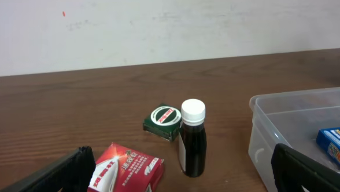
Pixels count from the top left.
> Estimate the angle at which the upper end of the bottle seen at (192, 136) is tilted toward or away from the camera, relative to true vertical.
Away by 8 degrees
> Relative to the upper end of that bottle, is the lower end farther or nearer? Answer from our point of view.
Farther
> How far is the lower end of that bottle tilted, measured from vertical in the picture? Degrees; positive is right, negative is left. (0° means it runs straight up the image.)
-1
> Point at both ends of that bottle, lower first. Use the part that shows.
(191, 177) and (192, 99)
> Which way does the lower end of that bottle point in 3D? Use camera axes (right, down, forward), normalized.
(0.03, 0.90, 0.43)
